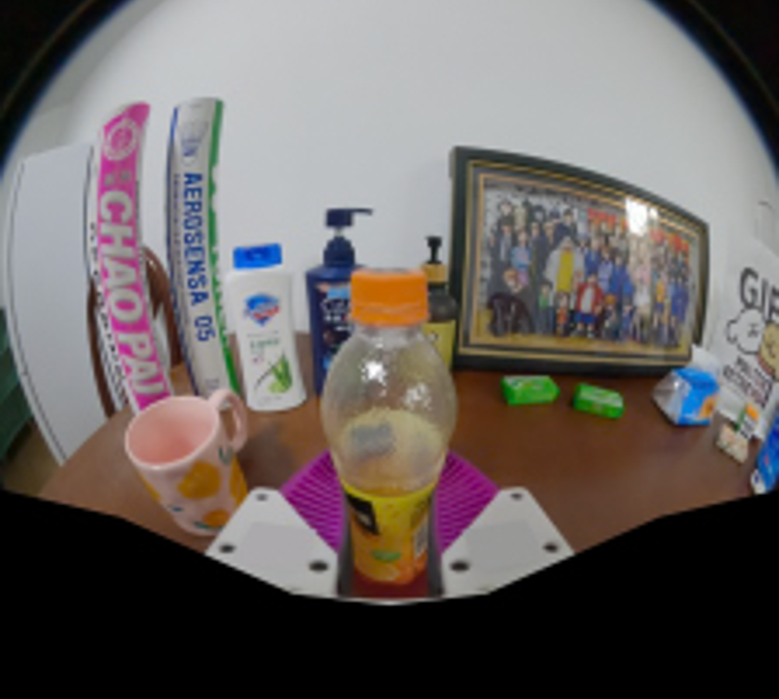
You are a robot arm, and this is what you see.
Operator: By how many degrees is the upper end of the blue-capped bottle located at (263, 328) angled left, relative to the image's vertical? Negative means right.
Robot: 8
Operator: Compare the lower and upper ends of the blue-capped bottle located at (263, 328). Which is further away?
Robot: The lower end
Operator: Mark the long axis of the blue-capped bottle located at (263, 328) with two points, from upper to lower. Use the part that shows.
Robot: (255, 246) and (277, 408)
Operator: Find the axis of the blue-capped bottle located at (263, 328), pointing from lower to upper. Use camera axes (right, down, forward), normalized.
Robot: [0.02, -0.90, -0.43]
